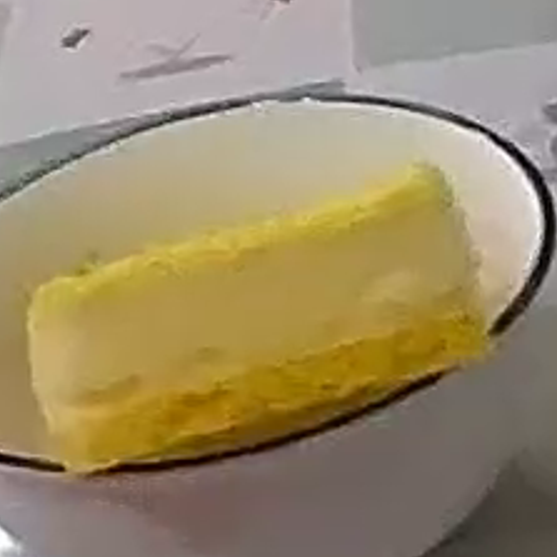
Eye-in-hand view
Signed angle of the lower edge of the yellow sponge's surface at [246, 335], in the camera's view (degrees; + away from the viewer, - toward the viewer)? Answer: 3
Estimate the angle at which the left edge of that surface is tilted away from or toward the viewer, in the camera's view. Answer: away from the viewer by 8°
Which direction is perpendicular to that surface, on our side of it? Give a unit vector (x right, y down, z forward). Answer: x=-0.12, y=0.02, z=-0.99
